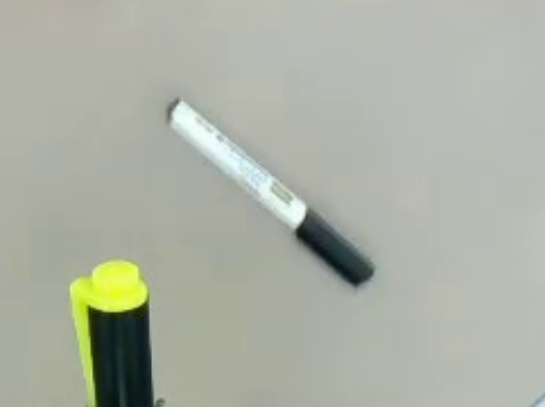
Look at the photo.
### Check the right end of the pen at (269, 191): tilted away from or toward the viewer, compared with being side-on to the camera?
Away.

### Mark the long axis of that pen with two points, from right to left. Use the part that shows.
(367, 278) and (169, 107)

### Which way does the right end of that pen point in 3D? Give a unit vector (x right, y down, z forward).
(0.75, 0.64, 0.16)

